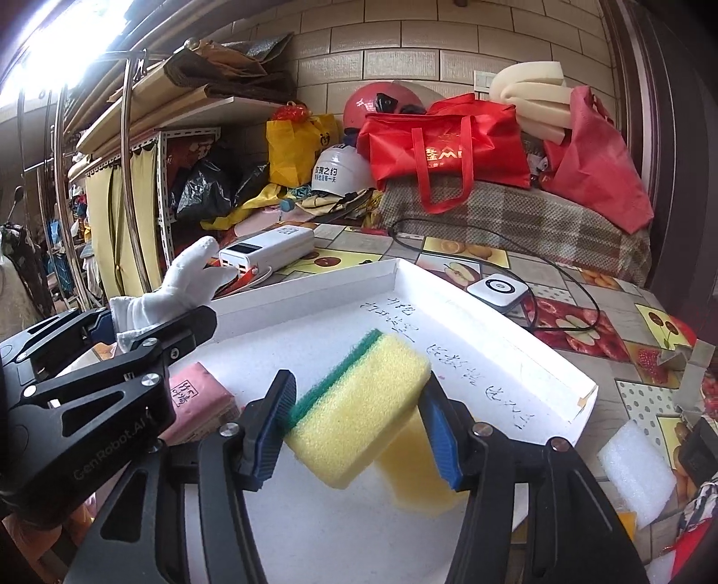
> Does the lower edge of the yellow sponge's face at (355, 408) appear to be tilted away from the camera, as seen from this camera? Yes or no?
No.
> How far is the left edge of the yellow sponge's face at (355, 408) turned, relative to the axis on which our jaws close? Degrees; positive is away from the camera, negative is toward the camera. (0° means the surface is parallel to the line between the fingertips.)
4
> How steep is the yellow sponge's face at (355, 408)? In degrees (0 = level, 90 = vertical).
27 deg.
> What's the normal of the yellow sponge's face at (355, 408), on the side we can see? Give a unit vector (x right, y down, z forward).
(-0.05, -0.57, -0.82)
